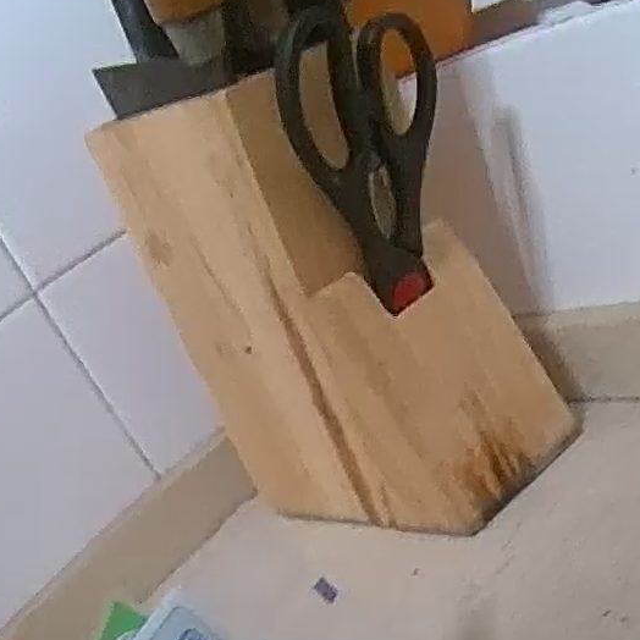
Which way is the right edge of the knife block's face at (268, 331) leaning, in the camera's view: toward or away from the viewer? Toward the viewer
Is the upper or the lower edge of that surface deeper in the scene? The lower edge
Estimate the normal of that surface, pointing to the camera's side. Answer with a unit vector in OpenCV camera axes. (-0.69, 0.50, -0.52)
